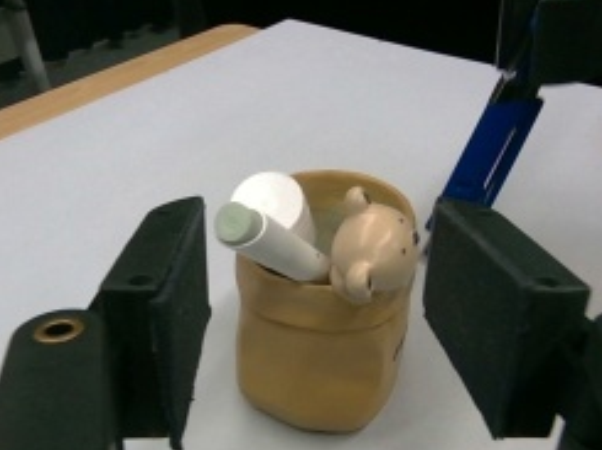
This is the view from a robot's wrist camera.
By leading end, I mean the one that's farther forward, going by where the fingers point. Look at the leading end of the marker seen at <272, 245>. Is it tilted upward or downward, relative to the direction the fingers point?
Downward
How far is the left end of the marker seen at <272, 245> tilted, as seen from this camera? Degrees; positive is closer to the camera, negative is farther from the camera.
62
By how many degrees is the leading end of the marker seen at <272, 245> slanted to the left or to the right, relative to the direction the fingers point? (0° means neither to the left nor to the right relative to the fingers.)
28 deg to the right
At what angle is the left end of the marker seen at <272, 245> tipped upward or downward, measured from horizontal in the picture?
30 deg upward
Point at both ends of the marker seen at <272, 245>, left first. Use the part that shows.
<216, 213> and <327, 277>
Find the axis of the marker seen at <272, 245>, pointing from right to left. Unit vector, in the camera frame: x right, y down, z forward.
x=-0.38, y=-0.28, z=-0.88
